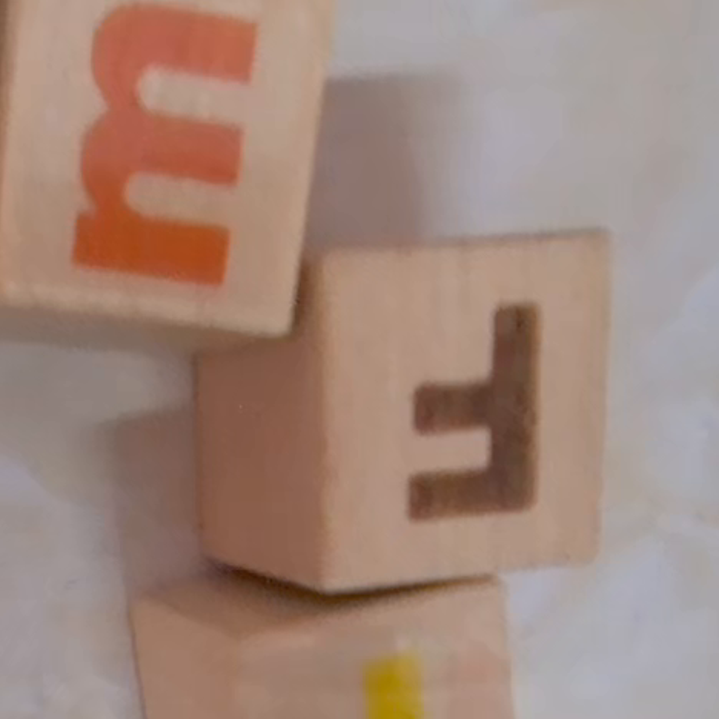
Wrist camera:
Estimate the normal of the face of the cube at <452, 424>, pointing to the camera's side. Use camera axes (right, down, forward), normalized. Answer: [0.50, -0.05, -0.87]
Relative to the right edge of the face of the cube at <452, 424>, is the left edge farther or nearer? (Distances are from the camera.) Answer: Nearer
